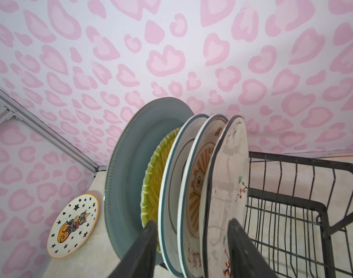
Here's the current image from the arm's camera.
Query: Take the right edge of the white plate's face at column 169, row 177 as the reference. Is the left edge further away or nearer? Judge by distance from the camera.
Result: Nearer.
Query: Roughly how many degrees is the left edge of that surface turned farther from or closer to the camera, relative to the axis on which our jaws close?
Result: 55° closer.
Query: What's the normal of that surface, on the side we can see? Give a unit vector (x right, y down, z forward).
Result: [0.78, -0.03, -0.63]
